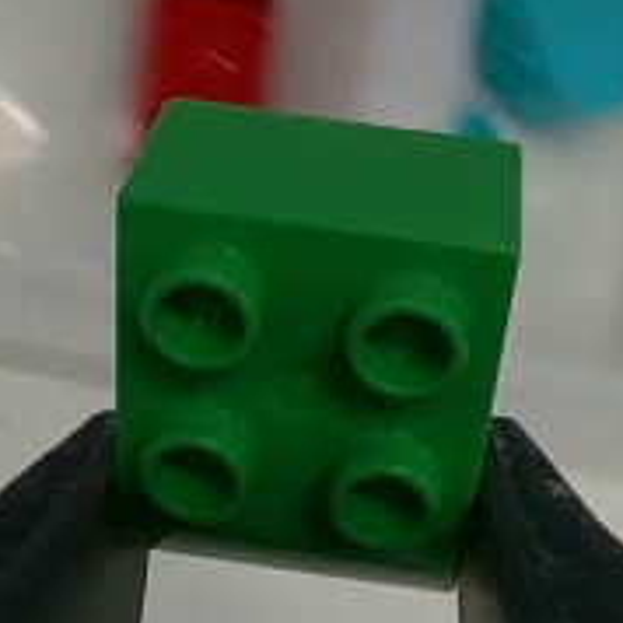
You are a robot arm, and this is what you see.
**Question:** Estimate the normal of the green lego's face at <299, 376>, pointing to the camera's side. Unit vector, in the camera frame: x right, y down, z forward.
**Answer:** x=-0.08, y=0.56, z=-0.82

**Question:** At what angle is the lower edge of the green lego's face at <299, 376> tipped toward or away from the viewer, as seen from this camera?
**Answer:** away from the viewer by 37 degrees

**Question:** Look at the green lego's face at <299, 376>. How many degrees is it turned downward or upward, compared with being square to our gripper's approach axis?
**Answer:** upward by 17 degrees

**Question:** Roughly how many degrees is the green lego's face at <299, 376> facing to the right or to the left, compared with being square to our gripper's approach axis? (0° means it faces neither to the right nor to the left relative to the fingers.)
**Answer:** to the left by 3 degrees

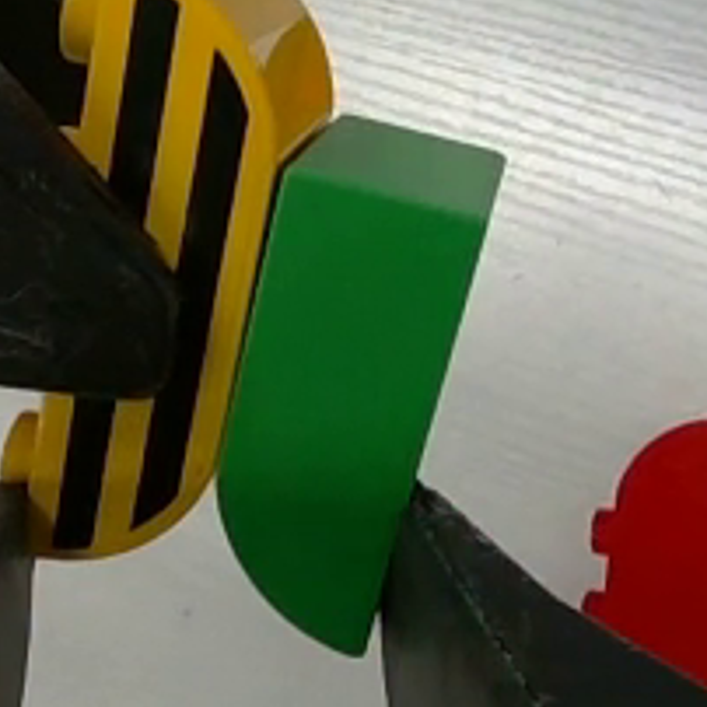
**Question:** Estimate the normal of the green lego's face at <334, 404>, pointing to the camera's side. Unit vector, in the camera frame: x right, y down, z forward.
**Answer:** x=-0.07, y=0.33, z=-0.94

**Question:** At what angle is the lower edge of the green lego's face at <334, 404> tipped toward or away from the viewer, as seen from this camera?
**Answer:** away from the viewer by 21 degrees

